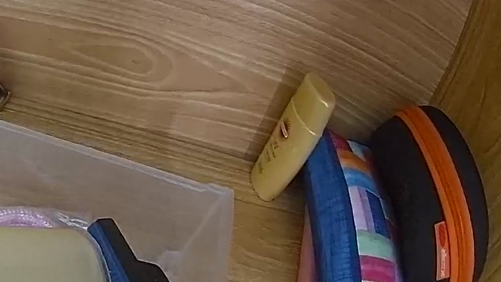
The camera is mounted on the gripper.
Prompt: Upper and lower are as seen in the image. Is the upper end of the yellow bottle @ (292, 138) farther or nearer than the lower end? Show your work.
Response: Ends: upper (322, 79); lower (258, 196)
Axis, lower to upper (right, down, forward): x=0.41, y=-0.74, z=-0.53
Result: nearer

